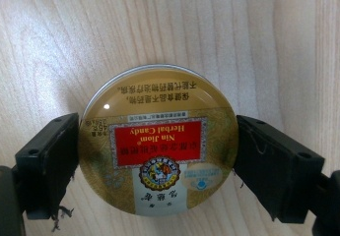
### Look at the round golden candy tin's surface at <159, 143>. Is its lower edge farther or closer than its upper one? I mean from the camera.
Farther

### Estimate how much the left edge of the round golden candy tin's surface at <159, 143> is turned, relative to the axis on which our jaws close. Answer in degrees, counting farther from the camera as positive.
-4

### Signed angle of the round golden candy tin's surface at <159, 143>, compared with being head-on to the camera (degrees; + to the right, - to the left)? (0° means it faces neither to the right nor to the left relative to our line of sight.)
12

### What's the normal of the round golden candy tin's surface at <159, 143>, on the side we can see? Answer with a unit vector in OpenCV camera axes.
[0.24, 0.29, -0.93]

